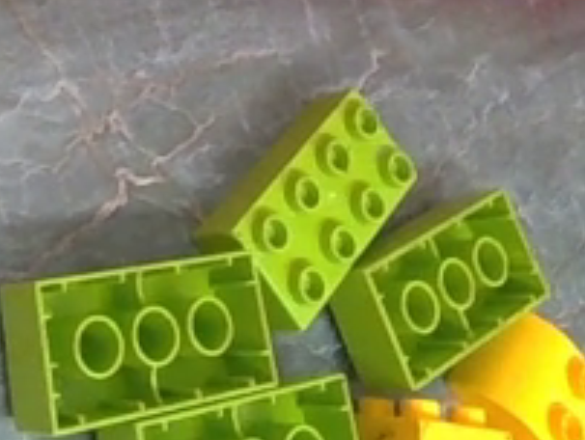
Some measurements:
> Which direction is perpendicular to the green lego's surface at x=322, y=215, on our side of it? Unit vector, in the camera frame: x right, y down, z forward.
[0.62, -0.14, -0.77]
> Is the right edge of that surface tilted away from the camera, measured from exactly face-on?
Yes
